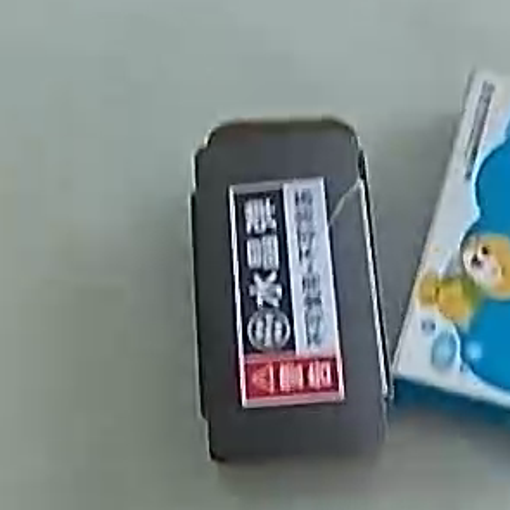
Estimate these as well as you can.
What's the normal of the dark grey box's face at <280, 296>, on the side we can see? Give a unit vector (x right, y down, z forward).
(-0.06, -0.44, -0.90)
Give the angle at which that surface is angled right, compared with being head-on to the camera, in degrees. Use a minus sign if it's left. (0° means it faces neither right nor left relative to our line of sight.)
-3
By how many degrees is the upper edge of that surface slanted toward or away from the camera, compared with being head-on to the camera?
away by 24°
